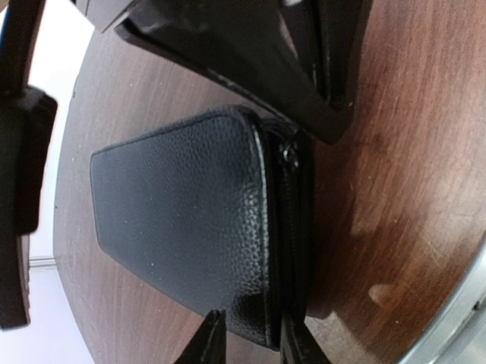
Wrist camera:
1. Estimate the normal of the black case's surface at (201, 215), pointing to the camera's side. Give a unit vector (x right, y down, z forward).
x=-0.67, y=0.09, z=-0.74
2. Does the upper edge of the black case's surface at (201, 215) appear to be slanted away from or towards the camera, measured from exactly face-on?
Towards.
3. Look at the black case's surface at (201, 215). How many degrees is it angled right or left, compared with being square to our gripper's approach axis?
41 degrees left.
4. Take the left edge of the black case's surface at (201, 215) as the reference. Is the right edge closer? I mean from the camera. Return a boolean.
True
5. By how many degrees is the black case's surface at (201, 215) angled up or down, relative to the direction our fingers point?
16 degrees up.
